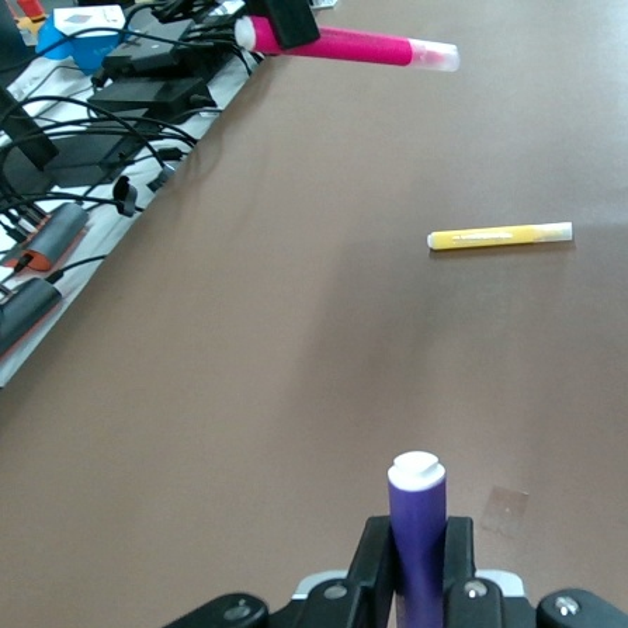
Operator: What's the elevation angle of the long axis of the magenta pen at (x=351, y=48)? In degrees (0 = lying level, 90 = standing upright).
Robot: 22°
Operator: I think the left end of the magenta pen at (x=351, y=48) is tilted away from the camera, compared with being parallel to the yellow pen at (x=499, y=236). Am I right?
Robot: no
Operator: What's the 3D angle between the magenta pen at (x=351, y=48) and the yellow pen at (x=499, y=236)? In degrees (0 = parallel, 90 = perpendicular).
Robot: 44°
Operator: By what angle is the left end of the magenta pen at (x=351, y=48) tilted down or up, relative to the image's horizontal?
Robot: 4° up
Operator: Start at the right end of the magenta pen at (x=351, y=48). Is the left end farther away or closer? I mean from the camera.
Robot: closer
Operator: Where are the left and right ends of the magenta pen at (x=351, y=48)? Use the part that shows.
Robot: (x=235, y=39) and (x=459, y=55)
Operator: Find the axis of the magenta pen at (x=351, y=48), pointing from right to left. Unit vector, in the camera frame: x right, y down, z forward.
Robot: (-0.92, 0.21, -0.34)
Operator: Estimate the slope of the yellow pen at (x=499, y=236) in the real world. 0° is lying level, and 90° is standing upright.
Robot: 1°
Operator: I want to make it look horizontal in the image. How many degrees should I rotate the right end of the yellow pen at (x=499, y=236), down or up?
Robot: turn it 4° down
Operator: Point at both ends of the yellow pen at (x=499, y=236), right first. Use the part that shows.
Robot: (x=572, y=230) and (x=427, y=241)
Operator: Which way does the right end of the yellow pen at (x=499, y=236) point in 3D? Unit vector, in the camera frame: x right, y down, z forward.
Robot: (0.92, -0.06, -0.39)
